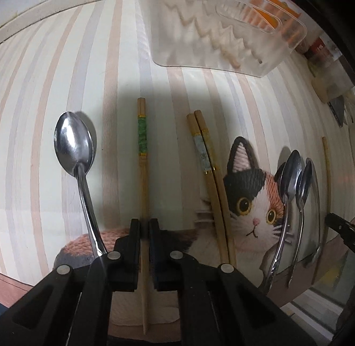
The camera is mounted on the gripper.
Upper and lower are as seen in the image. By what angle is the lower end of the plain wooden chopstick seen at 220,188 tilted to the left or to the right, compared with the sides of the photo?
13° to the right
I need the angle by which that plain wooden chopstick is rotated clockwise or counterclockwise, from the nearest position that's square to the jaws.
15° counterclockwise
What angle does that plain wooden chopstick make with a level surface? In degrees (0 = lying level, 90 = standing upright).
0°
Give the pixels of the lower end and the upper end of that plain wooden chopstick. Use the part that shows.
232,267 and 196,110
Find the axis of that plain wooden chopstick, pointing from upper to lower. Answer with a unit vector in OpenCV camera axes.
x=0.26, y=0.96, z=-0.06
